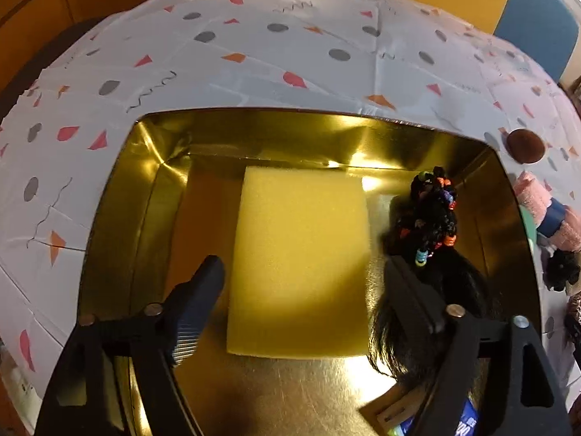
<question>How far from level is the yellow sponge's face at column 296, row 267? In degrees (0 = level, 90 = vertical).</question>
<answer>3°</answer>
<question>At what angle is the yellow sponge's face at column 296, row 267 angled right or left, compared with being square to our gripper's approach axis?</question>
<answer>Right by 7°</answer>
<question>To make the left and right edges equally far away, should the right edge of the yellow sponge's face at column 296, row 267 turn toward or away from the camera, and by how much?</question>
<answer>Turn it toward the camera by 5°</answer>
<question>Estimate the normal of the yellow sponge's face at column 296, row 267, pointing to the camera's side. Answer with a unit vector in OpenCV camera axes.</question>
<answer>(0.06, -0.31, -0.95)</answer>
